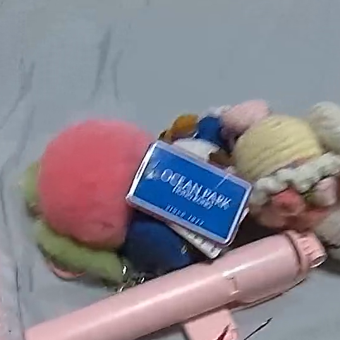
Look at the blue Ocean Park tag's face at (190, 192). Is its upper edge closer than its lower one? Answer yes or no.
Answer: No
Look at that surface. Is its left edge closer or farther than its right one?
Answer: Closer
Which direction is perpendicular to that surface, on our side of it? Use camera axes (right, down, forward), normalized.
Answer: x=0.20, y=-0.29, z=-0.94
